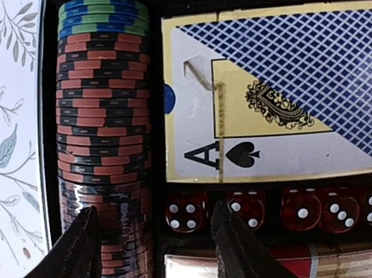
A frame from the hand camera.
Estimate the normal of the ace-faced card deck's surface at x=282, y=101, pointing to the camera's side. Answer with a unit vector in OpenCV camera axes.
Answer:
(-0.23, 0.11, -0.97)
